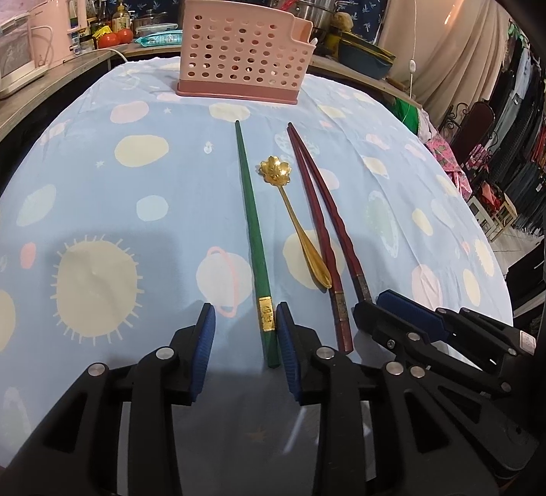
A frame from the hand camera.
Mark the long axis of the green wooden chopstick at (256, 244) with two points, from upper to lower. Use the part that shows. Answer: (236, 121) and (273, 368)
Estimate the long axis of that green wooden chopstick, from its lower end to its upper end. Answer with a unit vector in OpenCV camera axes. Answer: [-0.16, -0.84, 0.51]
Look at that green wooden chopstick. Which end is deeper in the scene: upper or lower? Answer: the upper end
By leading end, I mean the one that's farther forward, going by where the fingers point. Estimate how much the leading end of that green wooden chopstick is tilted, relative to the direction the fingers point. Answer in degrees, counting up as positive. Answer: 43
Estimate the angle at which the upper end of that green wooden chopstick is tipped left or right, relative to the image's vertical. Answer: left by 8°
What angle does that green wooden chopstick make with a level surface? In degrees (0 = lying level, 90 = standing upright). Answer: 1°
